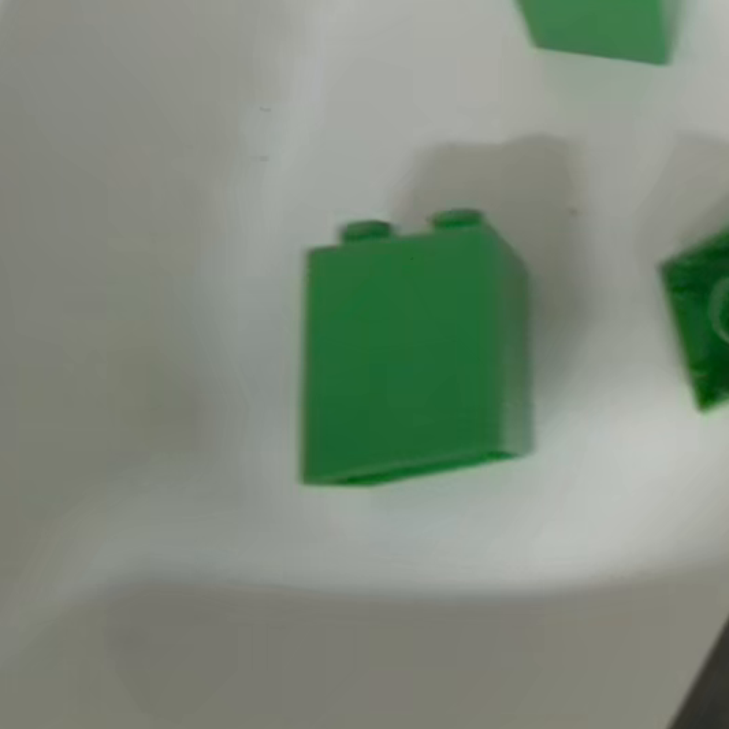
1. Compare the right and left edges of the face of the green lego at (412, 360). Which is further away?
left
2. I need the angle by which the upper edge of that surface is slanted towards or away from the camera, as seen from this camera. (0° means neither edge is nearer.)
away by 8°
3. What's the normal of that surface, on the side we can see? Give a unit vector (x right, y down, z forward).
x=-0.32, y=-0.13, z=-0.94
